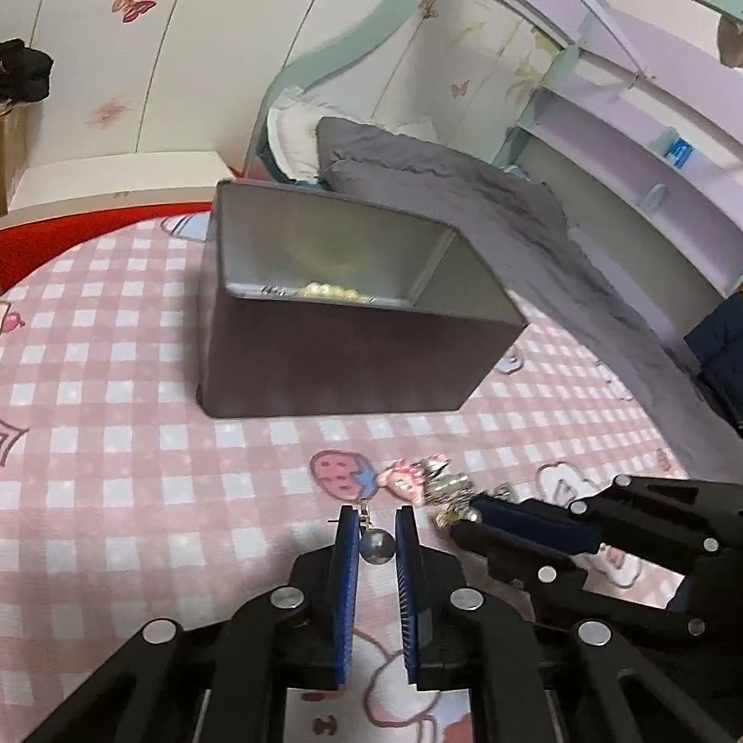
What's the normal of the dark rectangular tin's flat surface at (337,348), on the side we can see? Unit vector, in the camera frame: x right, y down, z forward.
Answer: [0.30, 0.75, -0.59]
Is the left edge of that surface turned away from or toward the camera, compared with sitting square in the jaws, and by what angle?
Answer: toward the camera by 18°
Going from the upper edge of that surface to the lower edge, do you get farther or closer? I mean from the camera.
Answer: farther
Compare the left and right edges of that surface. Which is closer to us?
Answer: the left edge
